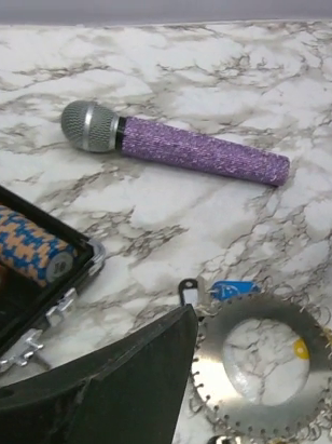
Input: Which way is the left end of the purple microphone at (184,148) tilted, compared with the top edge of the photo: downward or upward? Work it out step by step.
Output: Ends: left (61,119); right (288,174)
Result: up
